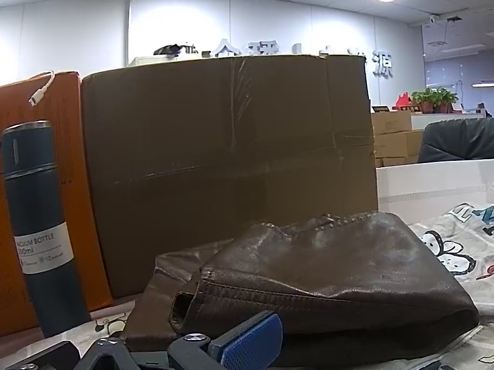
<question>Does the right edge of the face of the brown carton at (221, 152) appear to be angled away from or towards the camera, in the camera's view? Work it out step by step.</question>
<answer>Normal (right, down, forward): [0.27, 0.02, -0.96]
Result: Away from the camera</answer>
